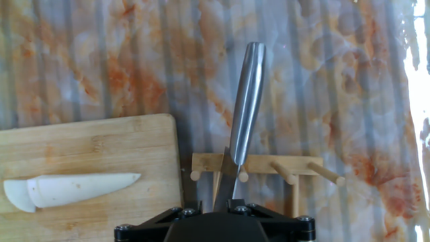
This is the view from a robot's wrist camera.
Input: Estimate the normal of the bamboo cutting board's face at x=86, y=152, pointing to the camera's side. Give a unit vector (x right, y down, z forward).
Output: (-0.03, -0.03, -1.00)
